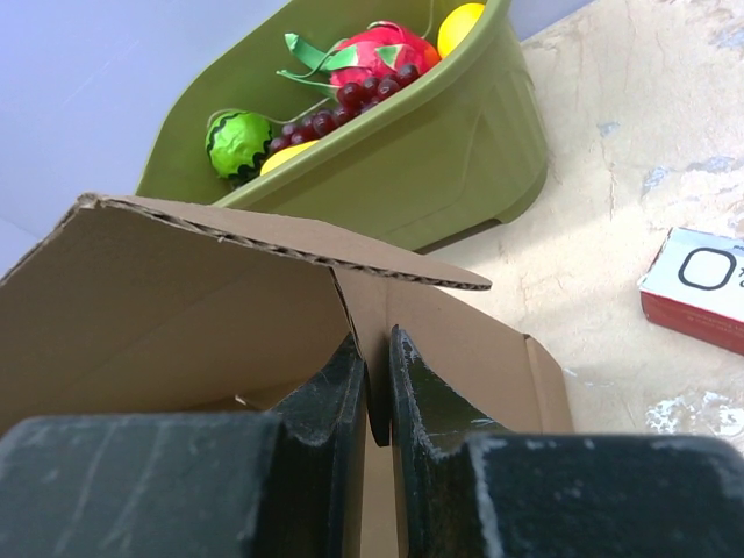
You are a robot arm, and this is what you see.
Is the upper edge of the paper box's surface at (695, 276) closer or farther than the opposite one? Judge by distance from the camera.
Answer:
Farther.
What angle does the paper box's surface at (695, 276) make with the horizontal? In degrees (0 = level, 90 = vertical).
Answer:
2°.
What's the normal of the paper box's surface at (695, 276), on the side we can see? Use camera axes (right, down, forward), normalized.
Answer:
(-0.57, -0.49, -0.66)
